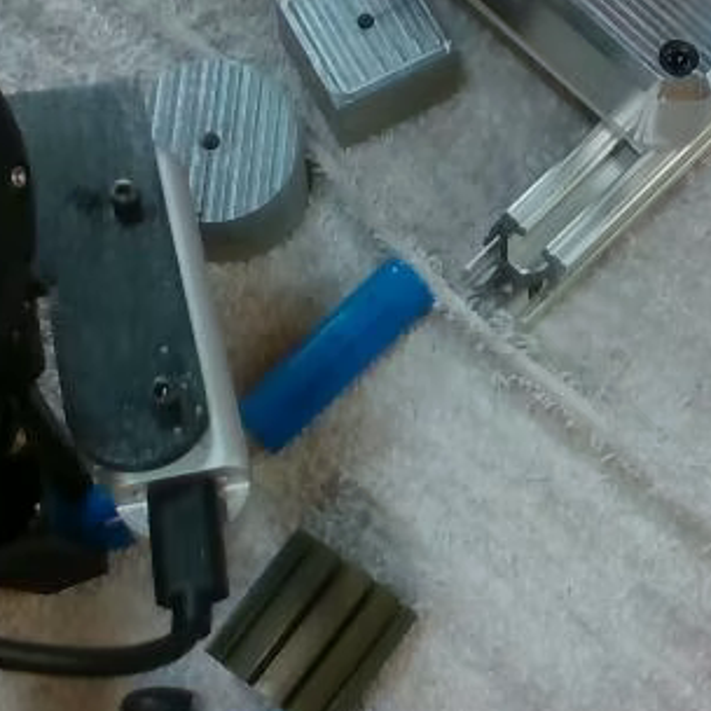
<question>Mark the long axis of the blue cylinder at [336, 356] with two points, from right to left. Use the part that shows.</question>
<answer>[420, 279] and [251, 433]</answer>
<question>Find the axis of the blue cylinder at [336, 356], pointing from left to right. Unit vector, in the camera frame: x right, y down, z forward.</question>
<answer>x=0.72, y=-0.66, z=0.18</answer>
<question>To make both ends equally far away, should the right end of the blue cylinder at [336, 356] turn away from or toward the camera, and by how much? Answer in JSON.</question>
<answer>{"turn": "toward", "degrees": 10}</answer>
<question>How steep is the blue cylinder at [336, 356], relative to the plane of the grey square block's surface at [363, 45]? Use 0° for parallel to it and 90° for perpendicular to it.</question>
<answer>0°.</answer>
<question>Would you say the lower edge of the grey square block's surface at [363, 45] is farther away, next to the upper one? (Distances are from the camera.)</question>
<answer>No.</answer>
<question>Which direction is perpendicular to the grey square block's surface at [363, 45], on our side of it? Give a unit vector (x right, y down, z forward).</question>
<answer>x=-0.05, y=-0.31, z=-0.95</answer>
